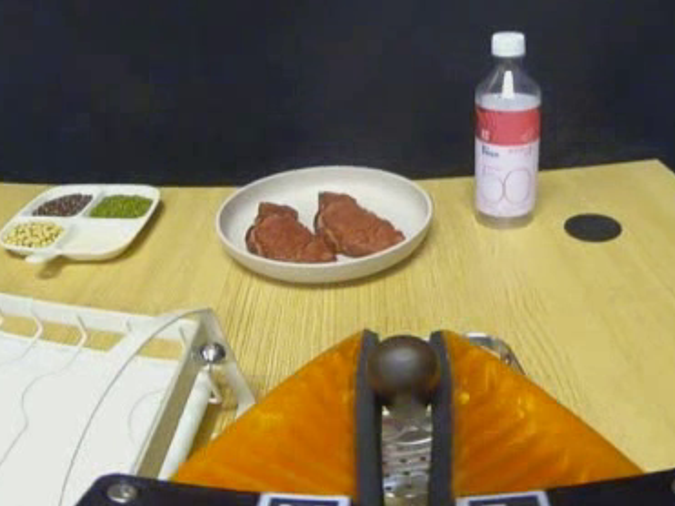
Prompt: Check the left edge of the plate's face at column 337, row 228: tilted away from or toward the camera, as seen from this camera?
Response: Away

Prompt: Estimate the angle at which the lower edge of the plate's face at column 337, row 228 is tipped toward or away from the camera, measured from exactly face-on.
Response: Toward by 57°

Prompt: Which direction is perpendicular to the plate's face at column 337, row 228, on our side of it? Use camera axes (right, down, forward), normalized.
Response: x=-0.09, y=-0.81, z=-0.57

